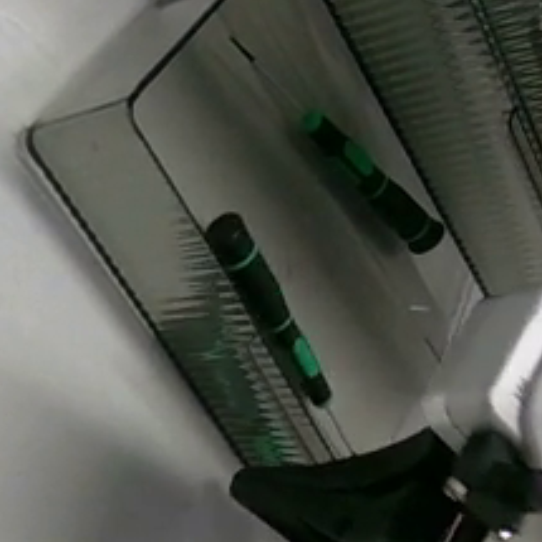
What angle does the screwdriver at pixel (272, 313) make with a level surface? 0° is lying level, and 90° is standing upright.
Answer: 6 degrees
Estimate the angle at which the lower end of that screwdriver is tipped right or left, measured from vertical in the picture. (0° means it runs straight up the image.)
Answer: right by 29 degrees
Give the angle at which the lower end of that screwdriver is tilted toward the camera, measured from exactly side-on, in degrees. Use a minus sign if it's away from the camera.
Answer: -37
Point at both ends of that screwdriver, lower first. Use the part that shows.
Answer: (324, 405) and (218, 218)
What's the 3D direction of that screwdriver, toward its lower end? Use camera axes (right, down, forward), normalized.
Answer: (0.41, 0.72, 0.57)
